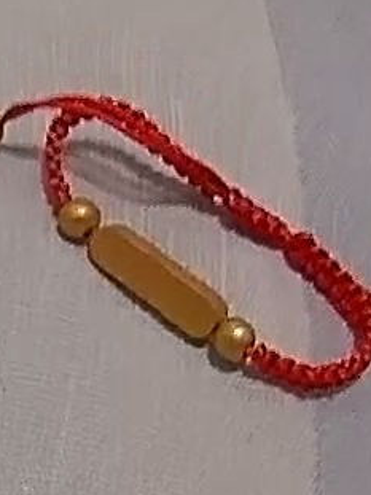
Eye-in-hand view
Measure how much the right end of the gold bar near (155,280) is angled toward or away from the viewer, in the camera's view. toward the viewer by 15 degrees
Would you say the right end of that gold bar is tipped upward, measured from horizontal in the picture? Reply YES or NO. NO
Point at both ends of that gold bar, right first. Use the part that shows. (217,328) and (92,233)
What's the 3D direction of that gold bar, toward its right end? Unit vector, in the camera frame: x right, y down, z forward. (0.79, 0.56, -0.26)
